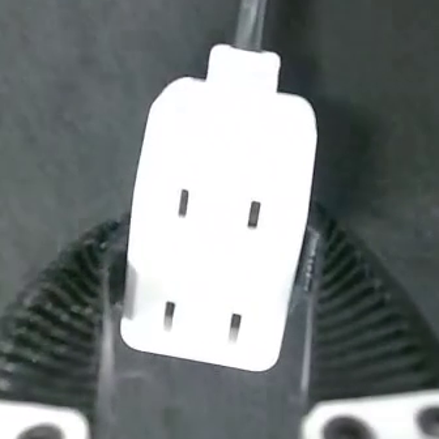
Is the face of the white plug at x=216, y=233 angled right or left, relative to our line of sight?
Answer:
Left.
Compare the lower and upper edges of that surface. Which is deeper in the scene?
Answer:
The lower edge.
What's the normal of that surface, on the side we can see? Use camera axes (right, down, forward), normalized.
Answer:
x=-0.15, y=0.33, z=-0.93
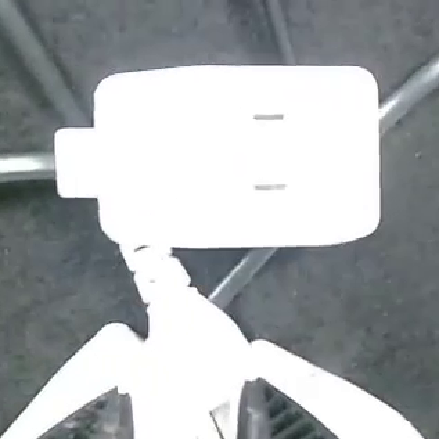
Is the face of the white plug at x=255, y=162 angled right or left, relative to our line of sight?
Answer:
Right.
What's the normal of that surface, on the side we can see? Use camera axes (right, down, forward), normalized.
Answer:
x=0.20, y=0.16, z=-0.97
